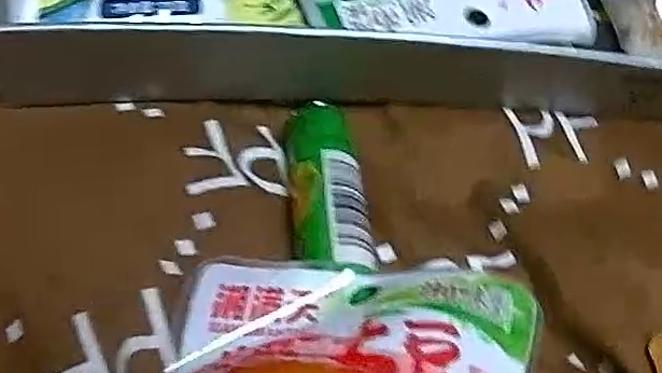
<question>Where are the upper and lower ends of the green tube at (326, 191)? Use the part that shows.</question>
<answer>(309, 104) and (344, 277)</answer>
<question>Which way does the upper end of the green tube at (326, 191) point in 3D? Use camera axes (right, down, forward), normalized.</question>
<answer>(-0.15, -0.71, 0.69)</answer>
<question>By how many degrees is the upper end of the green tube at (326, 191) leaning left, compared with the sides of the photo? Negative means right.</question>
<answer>11</answer>
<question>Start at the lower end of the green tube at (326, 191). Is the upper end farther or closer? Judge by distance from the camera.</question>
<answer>farther</answer>
